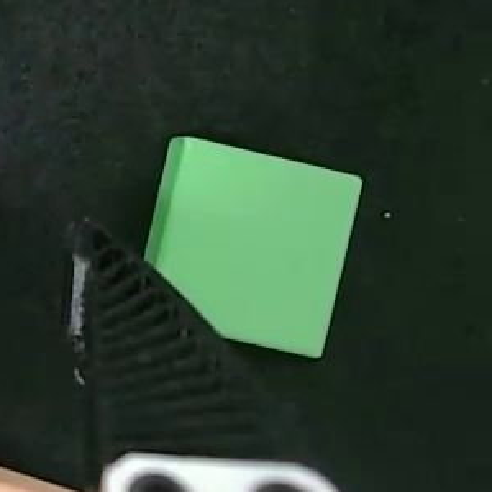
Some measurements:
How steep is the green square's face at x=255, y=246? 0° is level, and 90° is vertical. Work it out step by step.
Normal (right, down, forward): [0.42, 0.11, -0.90]
Up: [0.40, 0.10, -0.91]
Result: 1°

